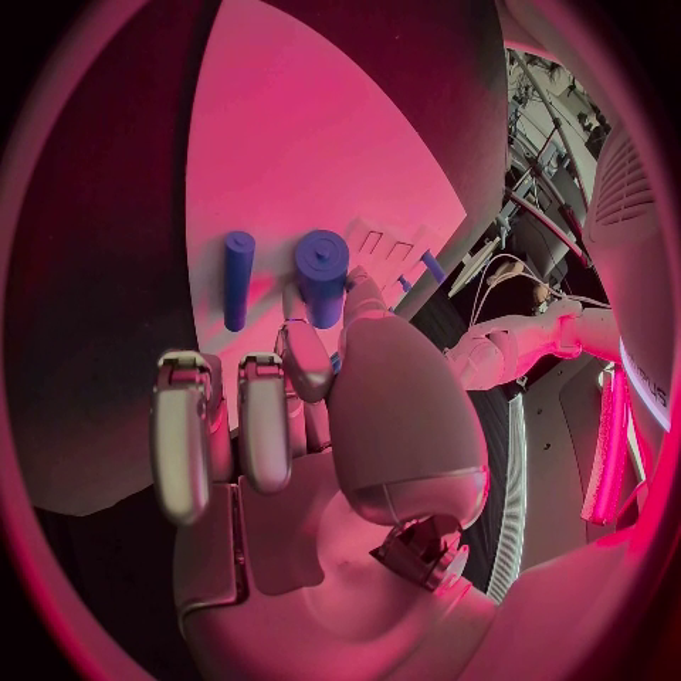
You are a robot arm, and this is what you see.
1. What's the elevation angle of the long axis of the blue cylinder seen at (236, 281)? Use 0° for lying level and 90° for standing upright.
0°
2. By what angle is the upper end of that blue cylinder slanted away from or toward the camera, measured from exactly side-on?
Toward by 43°
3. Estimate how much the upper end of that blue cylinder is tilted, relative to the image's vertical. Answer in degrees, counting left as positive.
-4
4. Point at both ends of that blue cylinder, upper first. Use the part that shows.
(241, 231) and (234, 331)
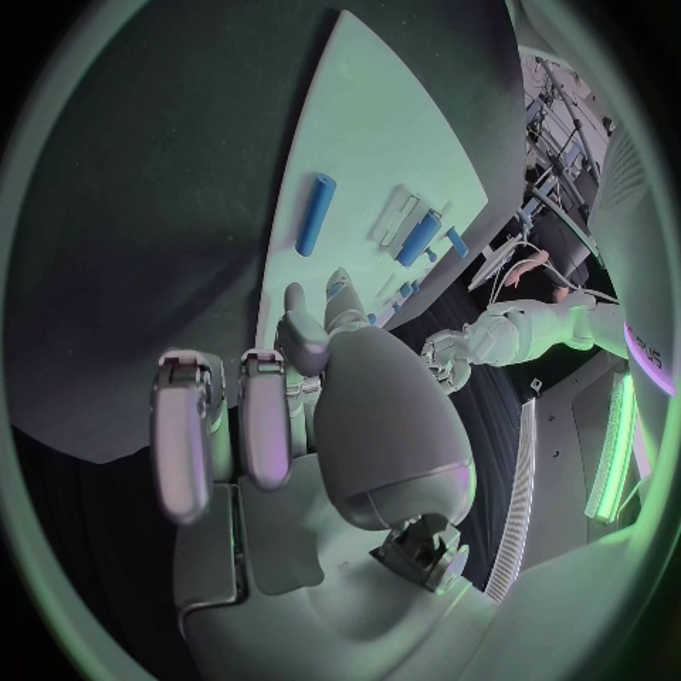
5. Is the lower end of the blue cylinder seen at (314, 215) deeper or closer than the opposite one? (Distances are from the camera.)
Deeper
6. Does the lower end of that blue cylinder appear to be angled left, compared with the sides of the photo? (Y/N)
Y
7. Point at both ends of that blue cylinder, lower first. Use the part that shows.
(302, 255) and (328, 176)
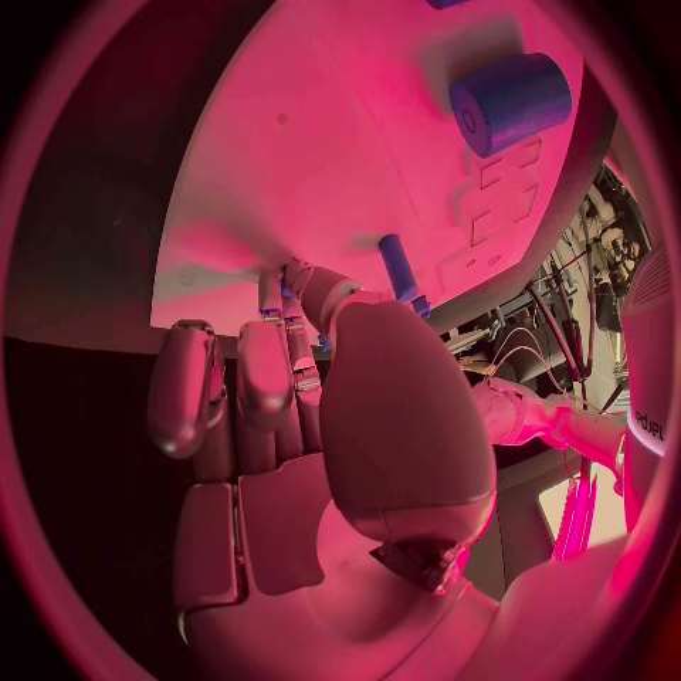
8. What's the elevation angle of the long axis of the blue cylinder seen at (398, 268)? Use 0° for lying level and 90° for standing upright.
86°
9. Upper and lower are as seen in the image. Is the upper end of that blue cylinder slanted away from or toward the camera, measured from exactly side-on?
Away
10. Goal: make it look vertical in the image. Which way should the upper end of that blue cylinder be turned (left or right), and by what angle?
Turn it right by 20°
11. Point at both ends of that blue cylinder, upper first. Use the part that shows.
(386, 236) and (409, 301)
